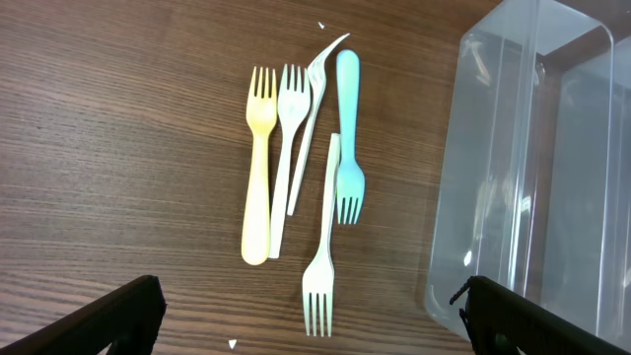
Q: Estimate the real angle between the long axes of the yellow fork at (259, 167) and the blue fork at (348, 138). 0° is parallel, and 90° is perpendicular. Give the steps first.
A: Ends: upper (264, 67); lower (254, 264)
Axis, lower to upper (right, down, forward): [0.02, -0.99, 0.15]
Other ends: upper (345, 49); lower (351, 223)
Other axis, lower to upper: [-0.01, -0.99, 0.17]
Result: 3°
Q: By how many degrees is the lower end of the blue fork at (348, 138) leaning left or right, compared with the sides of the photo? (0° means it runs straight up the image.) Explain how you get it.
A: Ends: lower (351, 223); upper (345, 49)
Result: right by 2°
